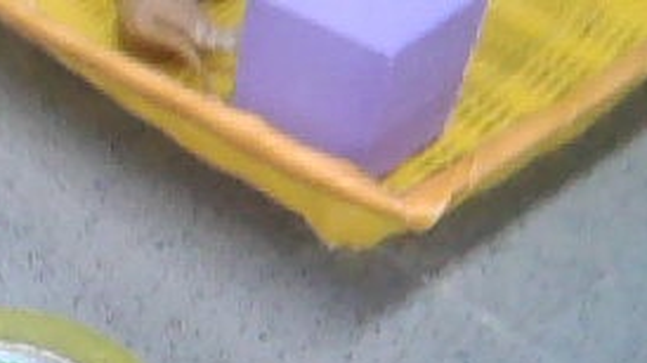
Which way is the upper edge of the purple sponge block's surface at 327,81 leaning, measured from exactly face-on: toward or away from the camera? toward
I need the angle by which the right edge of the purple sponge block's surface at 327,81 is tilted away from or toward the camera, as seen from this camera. 37° toward
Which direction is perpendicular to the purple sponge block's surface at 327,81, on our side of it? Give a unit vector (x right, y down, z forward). x=-0.56, y=0.42, z=-0.71
